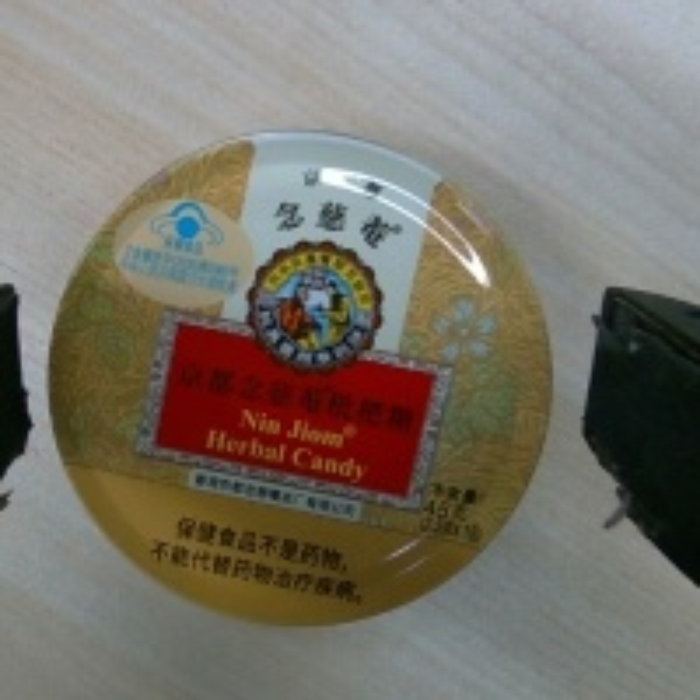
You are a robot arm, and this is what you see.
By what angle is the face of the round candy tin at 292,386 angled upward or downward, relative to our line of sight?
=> 13° downward
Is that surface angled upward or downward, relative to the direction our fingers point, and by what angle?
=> 13° upward
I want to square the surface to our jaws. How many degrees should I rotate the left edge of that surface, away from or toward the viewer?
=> Turn it 3° toward the viewer
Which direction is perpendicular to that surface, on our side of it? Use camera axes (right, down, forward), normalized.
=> [0.09, 0.18, -0.98]
